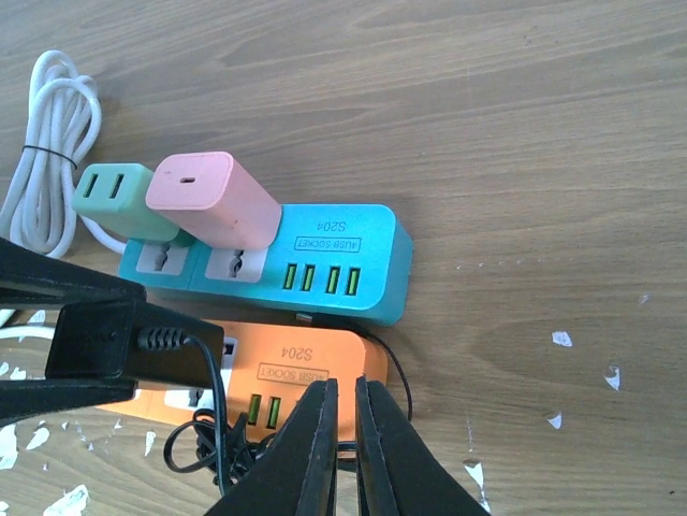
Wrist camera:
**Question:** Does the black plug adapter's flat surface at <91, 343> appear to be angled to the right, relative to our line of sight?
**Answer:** no

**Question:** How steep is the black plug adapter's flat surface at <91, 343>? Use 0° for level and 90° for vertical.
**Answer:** 4 degrees

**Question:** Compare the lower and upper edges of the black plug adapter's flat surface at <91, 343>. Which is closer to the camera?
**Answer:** the lower edge

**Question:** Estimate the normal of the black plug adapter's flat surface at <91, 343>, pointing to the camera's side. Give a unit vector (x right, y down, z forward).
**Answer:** x=-0.30, y=-0.35, z=-0.89

